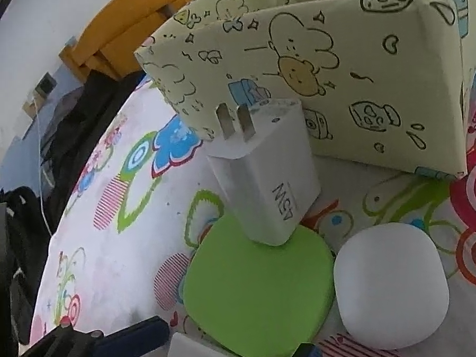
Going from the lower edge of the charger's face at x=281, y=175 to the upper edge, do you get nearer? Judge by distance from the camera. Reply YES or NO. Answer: YES
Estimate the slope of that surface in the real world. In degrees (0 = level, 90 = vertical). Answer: 89°
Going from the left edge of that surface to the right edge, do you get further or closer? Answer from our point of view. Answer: Further
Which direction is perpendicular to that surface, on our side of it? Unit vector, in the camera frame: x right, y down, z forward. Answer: (0.69, 0.19, -0.70)
